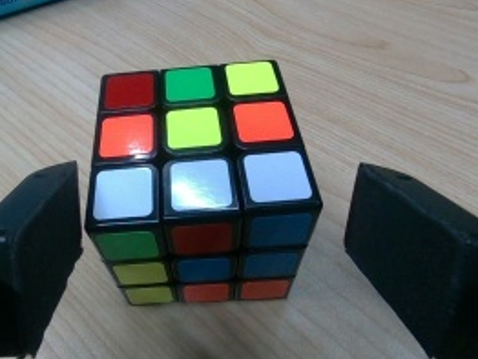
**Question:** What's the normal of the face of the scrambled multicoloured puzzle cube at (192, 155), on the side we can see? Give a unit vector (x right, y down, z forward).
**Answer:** (0.00, -0.54, -0.84)

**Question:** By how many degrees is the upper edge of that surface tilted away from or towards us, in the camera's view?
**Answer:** 36 degrees away from us

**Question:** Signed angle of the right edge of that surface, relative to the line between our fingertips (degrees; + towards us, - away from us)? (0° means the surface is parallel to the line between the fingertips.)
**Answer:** 8

